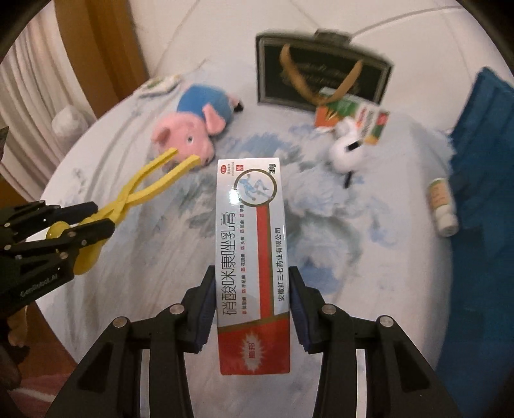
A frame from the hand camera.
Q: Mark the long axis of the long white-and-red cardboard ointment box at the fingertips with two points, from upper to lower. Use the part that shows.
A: (252, 157) and (252, 375)
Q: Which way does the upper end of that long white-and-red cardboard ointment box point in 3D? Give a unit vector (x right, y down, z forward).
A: [-0.01, -0.94, 0.34]
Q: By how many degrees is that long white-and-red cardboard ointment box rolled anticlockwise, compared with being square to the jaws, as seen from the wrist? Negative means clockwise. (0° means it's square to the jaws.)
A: 0
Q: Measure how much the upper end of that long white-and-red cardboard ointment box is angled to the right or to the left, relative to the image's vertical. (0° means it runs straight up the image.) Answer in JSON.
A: {"direction": "none", "degrees": 0}
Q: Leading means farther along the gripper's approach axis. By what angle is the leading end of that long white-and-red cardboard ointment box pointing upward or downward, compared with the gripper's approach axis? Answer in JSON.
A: {"direction": "up", "degrees": 58}
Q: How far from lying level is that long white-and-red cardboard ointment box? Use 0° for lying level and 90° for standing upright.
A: 12°
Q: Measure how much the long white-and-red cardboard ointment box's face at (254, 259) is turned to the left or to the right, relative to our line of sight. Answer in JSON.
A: {"direction": "none", "degrees": 0}
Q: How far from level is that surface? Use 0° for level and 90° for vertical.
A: 12°
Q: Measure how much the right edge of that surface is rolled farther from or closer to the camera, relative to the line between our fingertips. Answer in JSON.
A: {"direction": "closer", "degrees": 1}
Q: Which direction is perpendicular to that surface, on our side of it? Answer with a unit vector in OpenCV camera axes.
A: [0.00, -0.34, -0.94]
